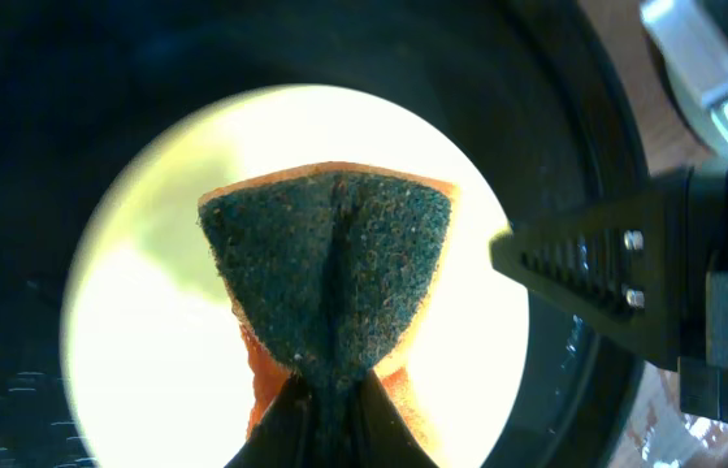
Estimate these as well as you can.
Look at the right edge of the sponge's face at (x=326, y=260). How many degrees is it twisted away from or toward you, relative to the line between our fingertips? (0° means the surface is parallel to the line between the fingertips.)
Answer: 2° toward
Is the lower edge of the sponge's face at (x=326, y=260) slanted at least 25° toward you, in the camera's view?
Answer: no
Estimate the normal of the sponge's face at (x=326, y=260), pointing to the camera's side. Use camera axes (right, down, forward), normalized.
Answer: (0.05, -0.30, -0.95)
